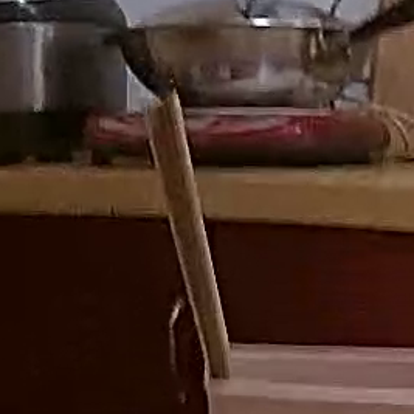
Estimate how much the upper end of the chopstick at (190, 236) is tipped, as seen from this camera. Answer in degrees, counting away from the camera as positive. -12
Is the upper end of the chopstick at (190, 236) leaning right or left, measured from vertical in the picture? left
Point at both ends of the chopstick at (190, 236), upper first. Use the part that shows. (158, 94) and (224, 379)
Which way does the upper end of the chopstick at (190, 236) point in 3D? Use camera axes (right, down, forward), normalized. (-0.22, -0.96, -0.18)
